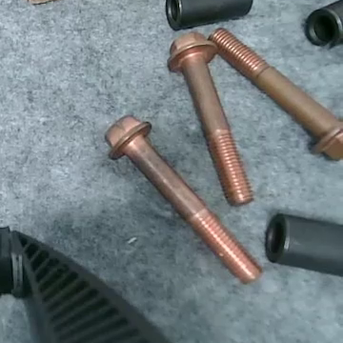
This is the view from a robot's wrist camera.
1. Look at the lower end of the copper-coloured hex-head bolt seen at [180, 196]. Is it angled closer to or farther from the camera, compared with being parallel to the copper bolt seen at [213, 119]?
farther from the camera
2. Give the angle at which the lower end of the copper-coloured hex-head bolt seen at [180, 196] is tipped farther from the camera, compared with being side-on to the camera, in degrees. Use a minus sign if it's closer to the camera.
-3
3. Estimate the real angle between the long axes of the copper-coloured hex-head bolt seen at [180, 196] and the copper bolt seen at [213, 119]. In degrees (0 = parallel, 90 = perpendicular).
28°
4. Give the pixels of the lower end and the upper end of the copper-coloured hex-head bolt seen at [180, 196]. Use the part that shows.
[256, 279] and [114, 123]
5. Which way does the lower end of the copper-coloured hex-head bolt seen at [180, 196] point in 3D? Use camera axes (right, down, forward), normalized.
(0.66, 0.75, -0.10)
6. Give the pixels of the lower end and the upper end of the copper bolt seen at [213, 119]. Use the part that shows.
[241, 204] and [184, 34]
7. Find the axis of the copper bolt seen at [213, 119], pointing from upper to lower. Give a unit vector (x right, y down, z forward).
(0.25, 0.93, -0.28)
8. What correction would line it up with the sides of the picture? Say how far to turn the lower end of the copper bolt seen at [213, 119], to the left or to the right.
turn it 18° to the left
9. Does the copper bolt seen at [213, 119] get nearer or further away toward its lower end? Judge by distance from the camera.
nearer
